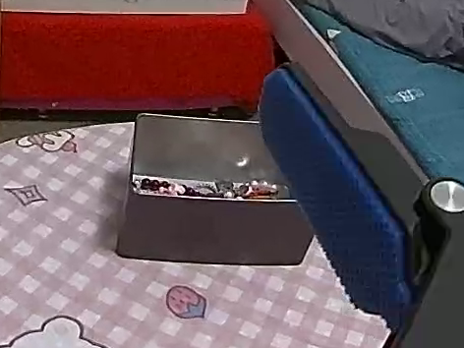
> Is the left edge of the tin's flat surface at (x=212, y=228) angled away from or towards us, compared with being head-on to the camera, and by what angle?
Towards us by 5°
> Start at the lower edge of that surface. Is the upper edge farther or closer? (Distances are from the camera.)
Closer
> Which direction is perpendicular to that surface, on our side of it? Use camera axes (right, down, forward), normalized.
x=0.09, y=0.65, z=-0.75
